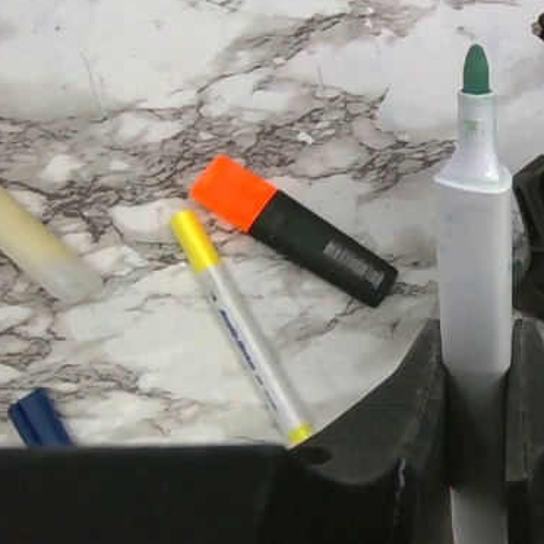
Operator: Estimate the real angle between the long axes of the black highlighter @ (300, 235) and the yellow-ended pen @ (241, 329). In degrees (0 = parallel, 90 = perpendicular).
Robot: 31 deg
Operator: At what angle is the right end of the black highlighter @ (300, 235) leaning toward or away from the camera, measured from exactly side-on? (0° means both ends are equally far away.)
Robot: Toward the camera by 3 deg
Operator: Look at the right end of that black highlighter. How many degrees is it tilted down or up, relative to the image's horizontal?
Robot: Down by 31 deg
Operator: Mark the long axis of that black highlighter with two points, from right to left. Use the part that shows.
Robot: (390, 290) and (201, 175)
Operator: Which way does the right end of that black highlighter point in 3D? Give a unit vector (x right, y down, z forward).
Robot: (0.85, 0.53, -0.06)
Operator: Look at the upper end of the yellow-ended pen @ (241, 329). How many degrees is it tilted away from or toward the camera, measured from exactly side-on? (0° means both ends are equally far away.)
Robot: Away from the camera by 7 deg
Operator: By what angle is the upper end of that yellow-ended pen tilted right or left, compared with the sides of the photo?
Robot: Left by 29 deg
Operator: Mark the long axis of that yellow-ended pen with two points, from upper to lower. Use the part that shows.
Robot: (178, 212) and (304, 441)
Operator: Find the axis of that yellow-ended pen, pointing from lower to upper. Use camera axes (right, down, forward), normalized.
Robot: (-0.46, -0.87, 0.16)
